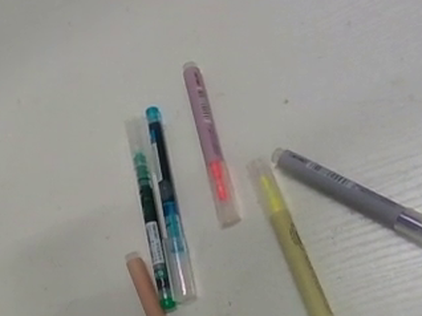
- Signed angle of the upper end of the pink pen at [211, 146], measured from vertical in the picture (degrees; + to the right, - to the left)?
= -14
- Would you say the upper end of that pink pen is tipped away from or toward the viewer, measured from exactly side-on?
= Away.
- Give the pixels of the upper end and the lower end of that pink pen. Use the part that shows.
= [189, 62] and [231, 226]
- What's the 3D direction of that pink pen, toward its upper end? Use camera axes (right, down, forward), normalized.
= (-0.23, -0.85, 0.47)
